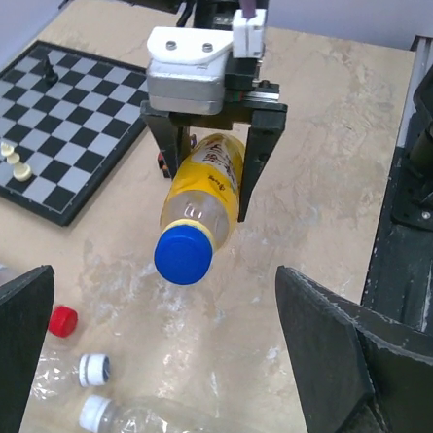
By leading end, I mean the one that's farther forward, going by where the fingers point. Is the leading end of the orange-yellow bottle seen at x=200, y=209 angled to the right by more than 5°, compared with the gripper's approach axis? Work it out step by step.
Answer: Ends: upper x=225, y=134; lower x=176, y=283
Axis, lower to upper (right, down, forward): (0.15, -0.57, 0.80)
Fingers: (-0.06, -0.75, 0.66)
Result: yes
